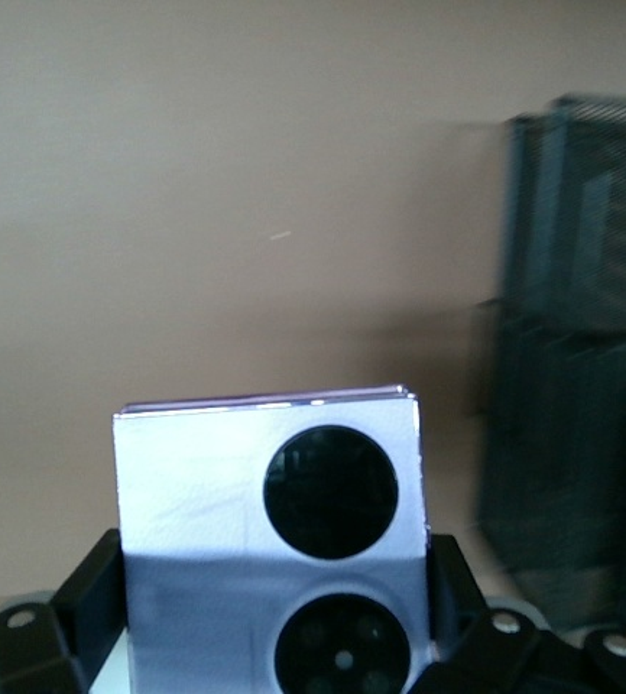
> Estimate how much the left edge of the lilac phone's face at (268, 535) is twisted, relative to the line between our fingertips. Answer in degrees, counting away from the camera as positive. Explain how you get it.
Normal (right, down, forward): x=-0.03, y=-0.02, z=-1.00
Line between the fingertips: x=1.00, y=-0.01, z=-0.01
Result: 1
